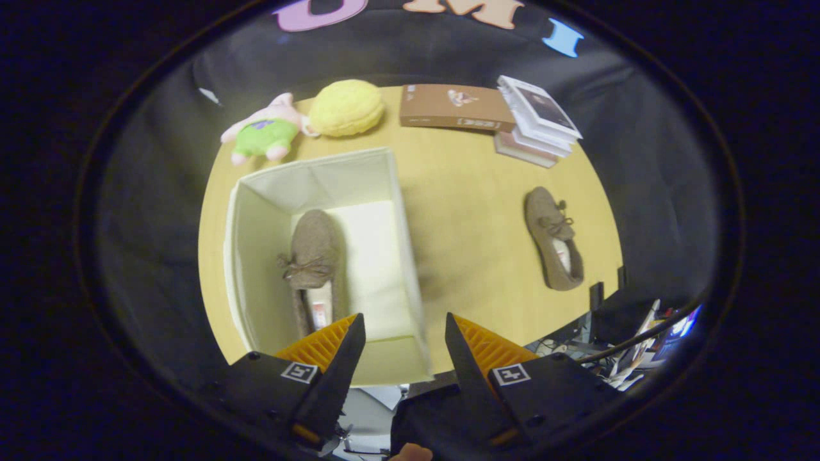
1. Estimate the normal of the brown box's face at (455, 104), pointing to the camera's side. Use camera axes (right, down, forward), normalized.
x=-0.08, y=-0.24, z=-0.97
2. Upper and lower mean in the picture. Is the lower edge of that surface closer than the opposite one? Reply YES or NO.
YES
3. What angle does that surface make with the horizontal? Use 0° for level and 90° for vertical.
8°
